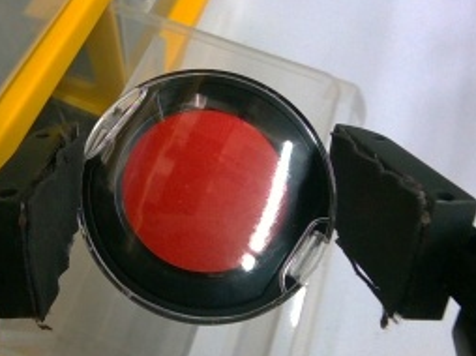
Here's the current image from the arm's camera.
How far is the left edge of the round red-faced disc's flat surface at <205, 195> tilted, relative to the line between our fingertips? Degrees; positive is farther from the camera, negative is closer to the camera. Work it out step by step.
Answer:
Normal (right, down, forward): x=0.16, y=-0.26, z=-0.95
Line between the fingertips: x=0.99, y=-0.01, z=0.17
Result: 0
